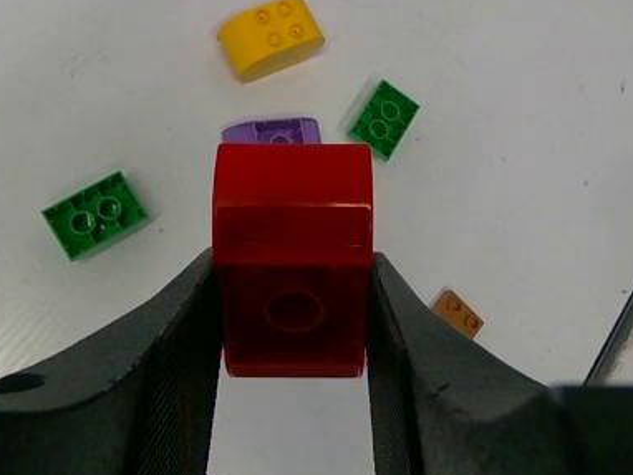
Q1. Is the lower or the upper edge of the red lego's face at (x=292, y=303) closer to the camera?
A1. upper

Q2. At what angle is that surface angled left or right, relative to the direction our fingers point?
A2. 1 degree right

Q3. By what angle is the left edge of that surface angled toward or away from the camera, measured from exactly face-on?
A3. 2 degrees away

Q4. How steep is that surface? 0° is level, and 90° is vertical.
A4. 53 degrees

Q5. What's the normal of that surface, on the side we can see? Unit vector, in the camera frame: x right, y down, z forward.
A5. (0.00, 0.64, -0.77)

